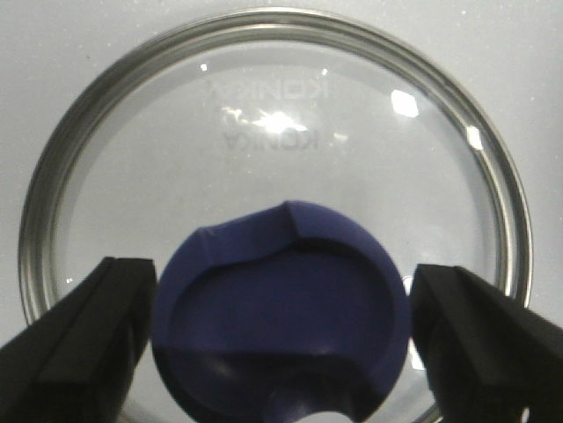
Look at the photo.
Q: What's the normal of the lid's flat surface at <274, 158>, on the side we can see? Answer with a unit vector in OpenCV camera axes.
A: [-0.01, 0.15, -0.99]
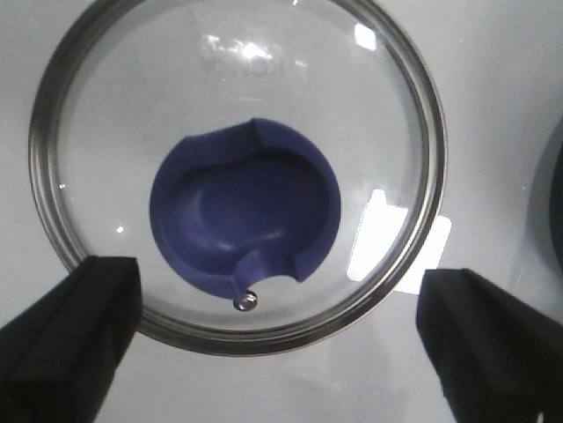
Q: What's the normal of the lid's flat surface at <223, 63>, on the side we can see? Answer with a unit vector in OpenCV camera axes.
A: [0.06, 0.29, -0.95]
